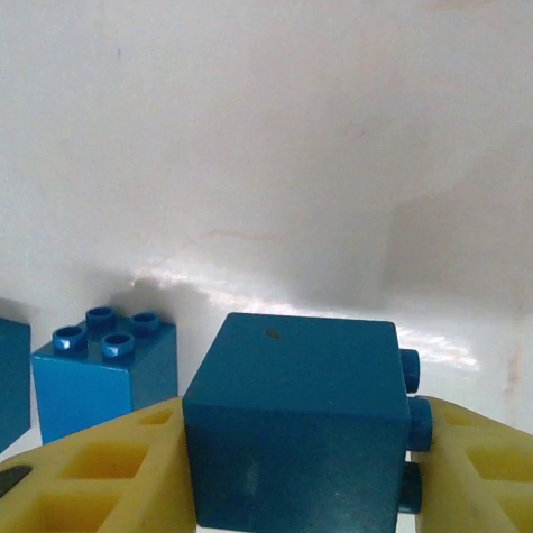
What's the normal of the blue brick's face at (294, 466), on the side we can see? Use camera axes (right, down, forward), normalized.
x=-0.15, y=0.33, z=-0.93
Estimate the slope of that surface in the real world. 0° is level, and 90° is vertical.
6°.
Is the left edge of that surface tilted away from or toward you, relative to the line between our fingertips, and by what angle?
Away from me by 4°.
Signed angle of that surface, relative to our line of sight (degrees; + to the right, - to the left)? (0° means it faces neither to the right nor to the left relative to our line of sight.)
-7
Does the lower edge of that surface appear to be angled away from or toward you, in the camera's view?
Away from me.
